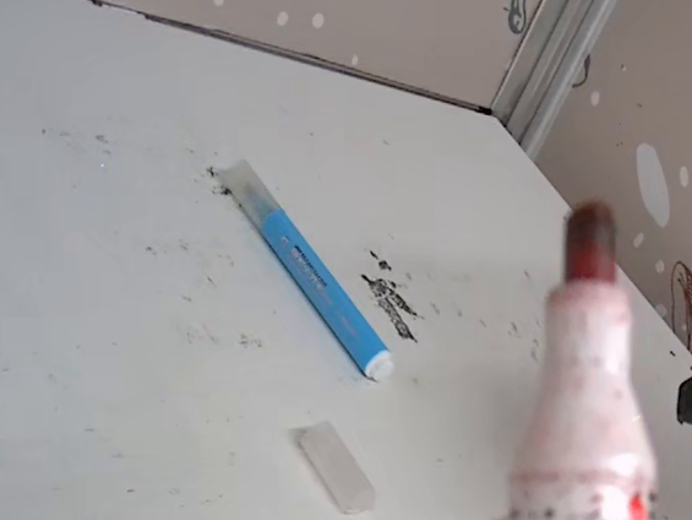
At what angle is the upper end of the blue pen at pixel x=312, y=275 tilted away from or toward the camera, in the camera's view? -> 40 deg away
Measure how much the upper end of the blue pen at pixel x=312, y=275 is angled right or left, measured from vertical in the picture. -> 37 deg left
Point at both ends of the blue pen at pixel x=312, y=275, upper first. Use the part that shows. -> x=228, y=163 and x=386, y=375
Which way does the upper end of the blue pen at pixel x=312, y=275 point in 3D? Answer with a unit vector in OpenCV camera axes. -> (-0.50, -0.60, 0.62)
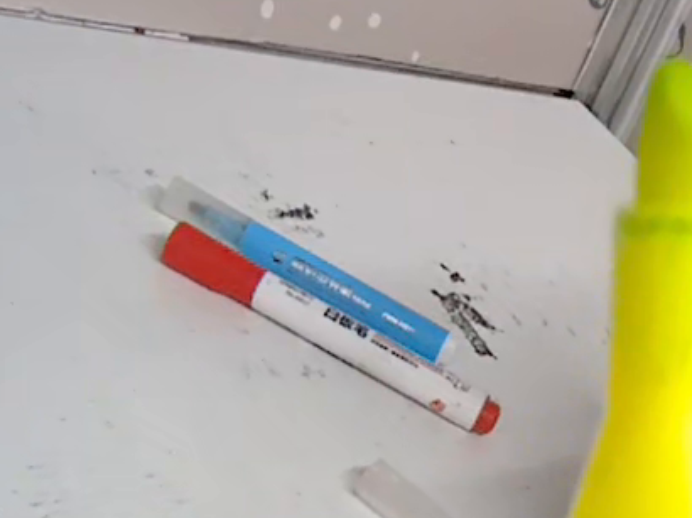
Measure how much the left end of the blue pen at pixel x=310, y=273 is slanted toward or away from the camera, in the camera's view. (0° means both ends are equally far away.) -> 14 deg away
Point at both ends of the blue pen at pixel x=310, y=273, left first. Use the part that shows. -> x=163, y=187 and x=446, y=352
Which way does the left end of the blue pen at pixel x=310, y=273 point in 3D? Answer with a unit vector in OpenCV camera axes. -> (-0.86, -0.46, 0.21)
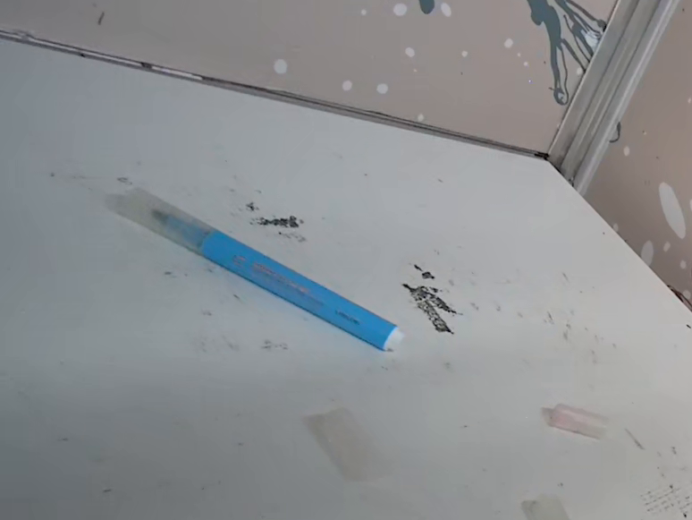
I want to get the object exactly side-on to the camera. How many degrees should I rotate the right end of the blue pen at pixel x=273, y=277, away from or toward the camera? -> turn it 21 deg away from the camera
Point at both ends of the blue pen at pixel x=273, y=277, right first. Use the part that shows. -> x=397, y=342 and x=113, y=192
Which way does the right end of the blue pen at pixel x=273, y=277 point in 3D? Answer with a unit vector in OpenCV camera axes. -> (0.82, 0.49, -0.31)
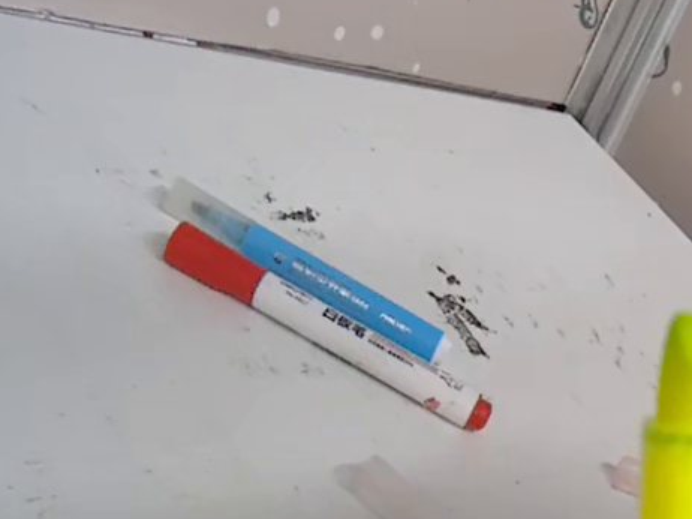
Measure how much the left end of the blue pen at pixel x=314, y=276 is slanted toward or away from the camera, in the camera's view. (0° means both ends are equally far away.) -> 10 deg away
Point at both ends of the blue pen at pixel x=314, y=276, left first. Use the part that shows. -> x=165, y=189 and x=448, y=355
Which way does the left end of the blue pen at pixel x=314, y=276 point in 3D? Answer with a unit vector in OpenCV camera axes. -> (-0.87, -0.47, 0.16)
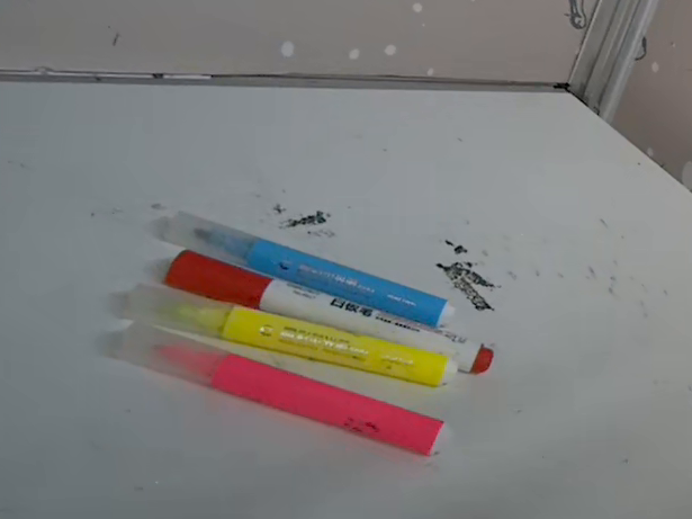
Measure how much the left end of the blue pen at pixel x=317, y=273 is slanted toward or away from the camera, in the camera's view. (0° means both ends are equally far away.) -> 14 deg away
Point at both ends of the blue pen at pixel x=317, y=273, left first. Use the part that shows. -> x=163, y=221 and x=446, y=317
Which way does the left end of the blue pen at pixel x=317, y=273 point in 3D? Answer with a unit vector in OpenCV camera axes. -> (-0.90, -0.37, 0.23)
